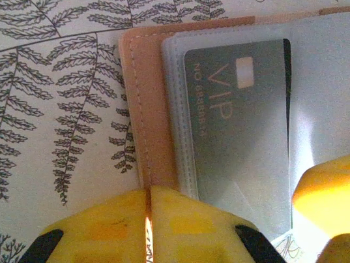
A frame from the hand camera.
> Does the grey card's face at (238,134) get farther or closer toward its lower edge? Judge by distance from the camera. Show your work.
Normal (right, down, forward): (0.54, 0.18, -0.82)
Result: Farther.
